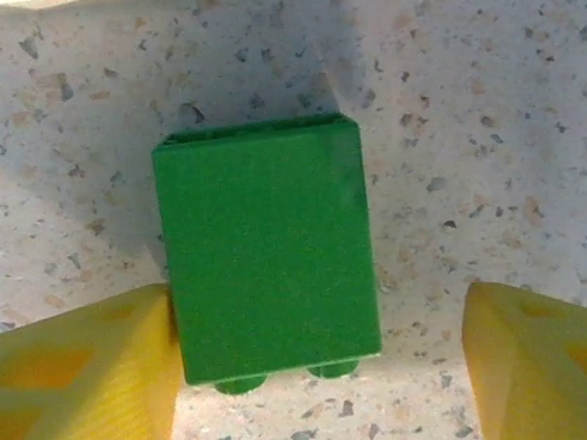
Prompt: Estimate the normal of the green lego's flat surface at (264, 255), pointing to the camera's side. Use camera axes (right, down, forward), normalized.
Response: x=0.08, y=0.28, z=-0.96

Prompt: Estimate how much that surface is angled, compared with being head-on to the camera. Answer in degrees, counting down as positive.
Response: 20

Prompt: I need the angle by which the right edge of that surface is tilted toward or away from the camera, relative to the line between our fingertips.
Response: away from the camera by 7 deg

